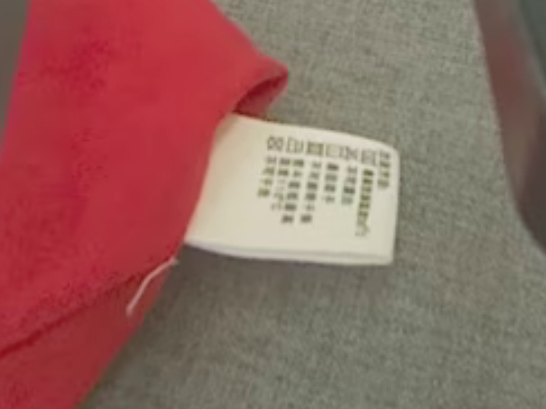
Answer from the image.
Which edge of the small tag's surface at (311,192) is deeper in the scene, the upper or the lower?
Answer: upper
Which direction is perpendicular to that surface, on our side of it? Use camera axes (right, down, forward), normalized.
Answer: (0.13, -0.66, -0.74)
